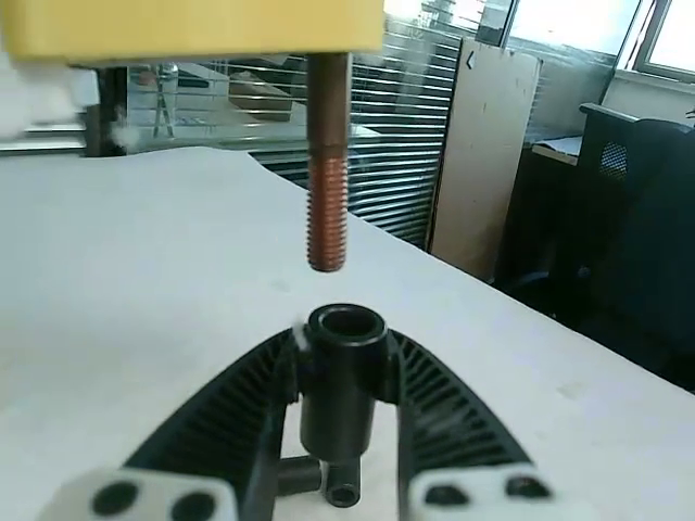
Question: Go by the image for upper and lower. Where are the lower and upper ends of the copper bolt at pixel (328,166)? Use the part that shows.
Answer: (328,270) and (328,53)

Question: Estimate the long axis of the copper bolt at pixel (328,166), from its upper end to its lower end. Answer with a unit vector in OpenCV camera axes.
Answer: (-0.01, 0.96, 0.26)

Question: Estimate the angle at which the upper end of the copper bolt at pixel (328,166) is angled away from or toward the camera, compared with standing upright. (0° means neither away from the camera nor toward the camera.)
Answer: away by 11 degrees

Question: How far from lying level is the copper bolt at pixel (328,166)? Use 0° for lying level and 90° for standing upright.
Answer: 76 degrees

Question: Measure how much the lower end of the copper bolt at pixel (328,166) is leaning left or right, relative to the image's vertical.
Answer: 0 degrees

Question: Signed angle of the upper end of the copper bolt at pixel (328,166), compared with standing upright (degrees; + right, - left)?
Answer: -9

